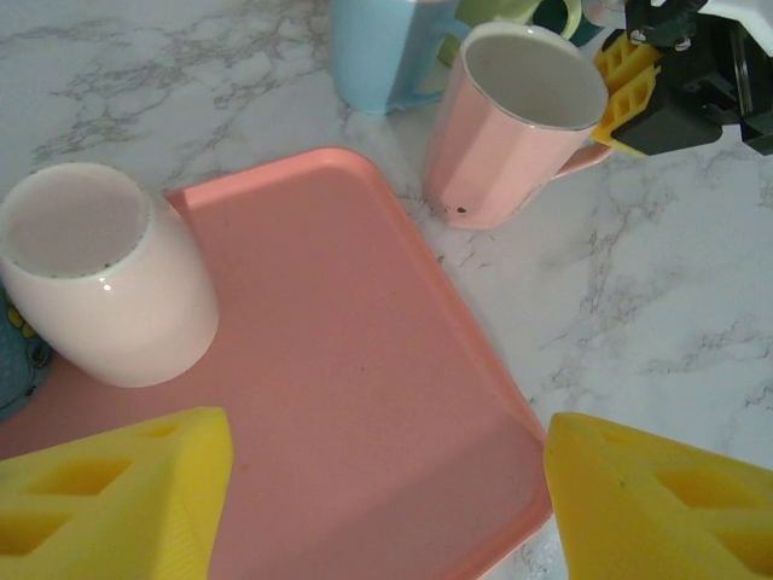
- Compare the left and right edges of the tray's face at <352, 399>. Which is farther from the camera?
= The right edge.
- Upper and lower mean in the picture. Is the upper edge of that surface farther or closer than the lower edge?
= Farther.
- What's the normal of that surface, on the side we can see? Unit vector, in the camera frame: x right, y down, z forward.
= (0.22, -0.40, -0.89)
